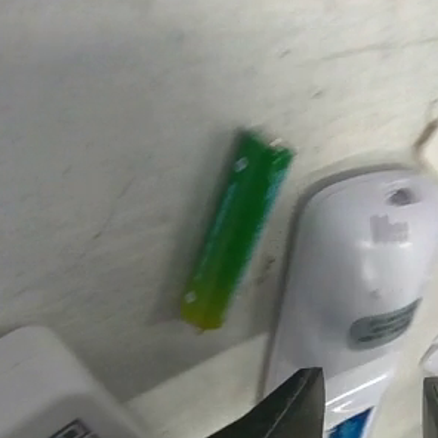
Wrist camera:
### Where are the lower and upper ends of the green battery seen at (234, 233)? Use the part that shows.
(195, 327) and (273, 139)

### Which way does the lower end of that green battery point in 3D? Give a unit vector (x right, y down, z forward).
x=-0.35, y=0.87, z=0.33

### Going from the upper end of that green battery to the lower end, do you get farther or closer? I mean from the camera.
Farther

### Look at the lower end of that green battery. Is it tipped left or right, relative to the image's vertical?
Left

